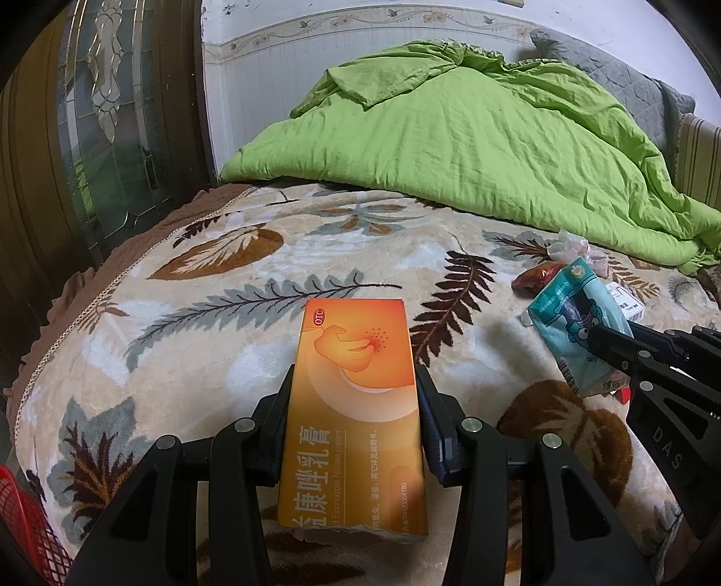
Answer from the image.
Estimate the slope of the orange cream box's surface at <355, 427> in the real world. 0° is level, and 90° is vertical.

6°.

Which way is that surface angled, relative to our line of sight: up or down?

Up.

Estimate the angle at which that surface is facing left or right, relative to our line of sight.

3° right.

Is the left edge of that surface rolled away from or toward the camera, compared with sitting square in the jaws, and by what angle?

3° toward.

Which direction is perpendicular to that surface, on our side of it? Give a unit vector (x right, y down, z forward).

(0.07, -0.75, -0.66)

